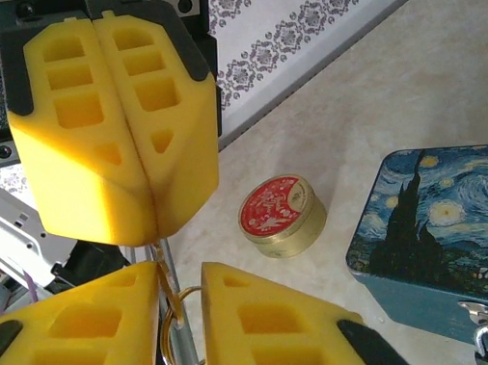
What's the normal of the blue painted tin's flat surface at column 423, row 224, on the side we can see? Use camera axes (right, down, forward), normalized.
x=-0.54, y=-0.65, z=-0.54

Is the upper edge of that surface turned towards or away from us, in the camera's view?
Away from us.

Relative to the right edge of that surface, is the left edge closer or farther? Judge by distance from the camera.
Farther.

